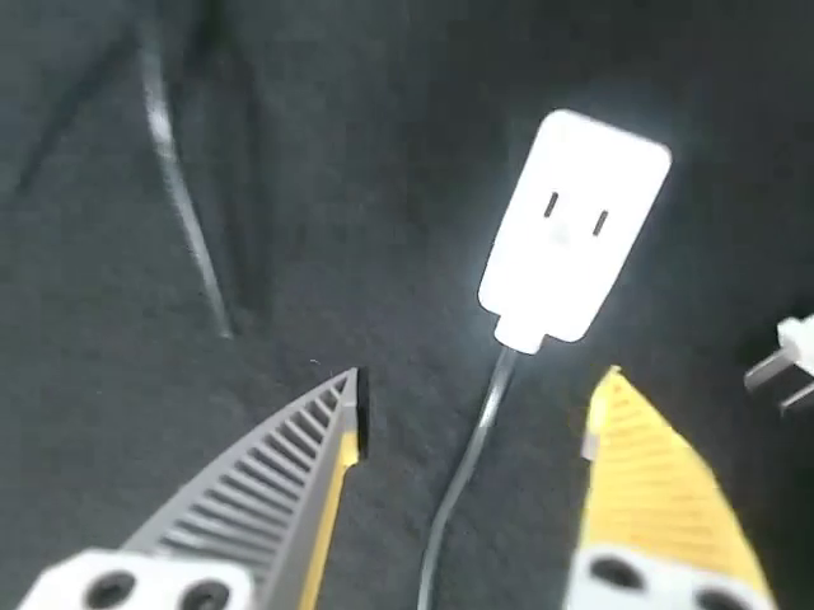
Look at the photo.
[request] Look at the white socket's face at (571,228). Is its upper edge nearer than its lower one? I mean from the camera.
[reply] yes
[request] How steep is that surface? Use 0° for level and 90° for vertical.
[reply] 6°
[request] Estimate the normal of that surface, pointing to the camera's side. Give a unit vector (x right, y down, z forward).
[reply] x=-0.21, y=0.34, z=-0.92
